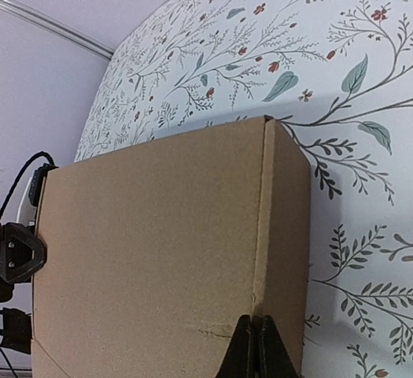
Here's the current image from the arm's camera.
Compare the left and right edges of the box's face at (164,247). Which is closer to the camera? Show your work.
Normal (right, down, forward): [-0.59, -0.24, -0.77]
Result: Right.
